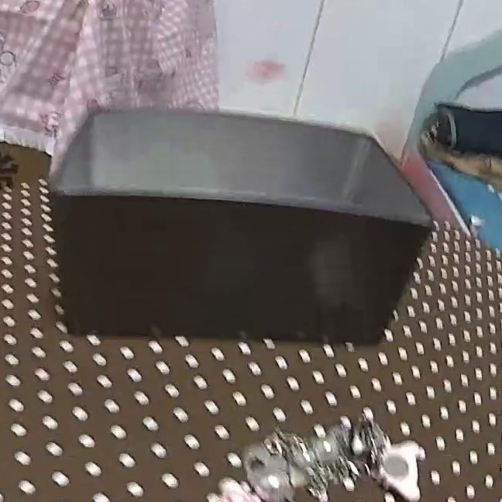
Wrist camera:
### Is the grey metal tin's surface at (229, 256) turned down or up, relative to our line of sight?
down

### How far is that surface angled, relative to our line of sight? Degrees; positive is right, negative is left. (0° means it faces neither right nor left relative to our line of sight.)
5

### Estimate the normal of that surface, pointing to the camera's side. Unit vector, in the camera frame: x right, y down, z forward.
(0.11, 0.58, -0.81)

